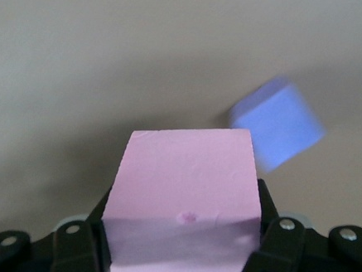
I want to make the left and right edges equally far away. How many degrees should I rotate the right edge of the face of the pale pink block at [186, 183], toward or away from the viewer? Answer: turn it away from the viewer by 5°
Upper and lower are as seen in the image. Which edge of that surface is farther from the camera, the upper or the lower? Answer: the upper edge
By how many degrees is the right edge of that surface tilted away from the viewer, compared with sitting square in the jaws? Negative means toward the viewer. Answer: -1
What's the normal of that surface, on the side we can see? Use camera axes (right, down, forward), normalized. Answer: x=-0.06, y=-0.84, z=-0.53
